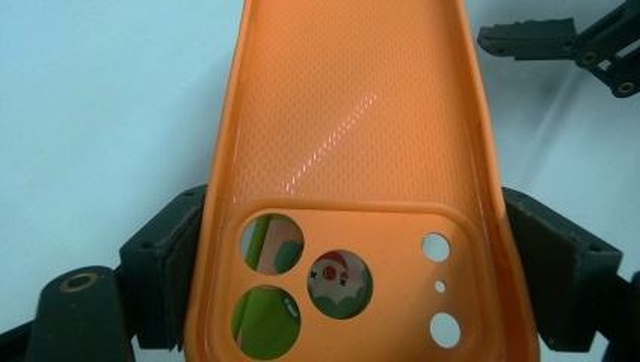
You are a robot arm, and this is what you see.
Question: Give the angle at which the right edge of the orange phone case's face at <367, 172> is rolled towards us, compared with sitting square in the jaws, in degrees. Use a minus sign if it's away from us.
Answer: -2

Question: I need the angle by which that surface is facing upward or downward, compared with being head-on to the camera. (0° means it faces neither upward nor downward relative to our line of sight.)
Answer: up by 25 degrees

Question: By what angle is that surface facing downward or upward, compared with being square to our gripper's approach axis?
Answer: up by 41 degrees

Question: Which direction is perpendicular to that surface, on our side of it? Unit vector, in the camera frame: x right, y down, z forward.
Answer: x=0.04, y=-0.40, z=-0.92

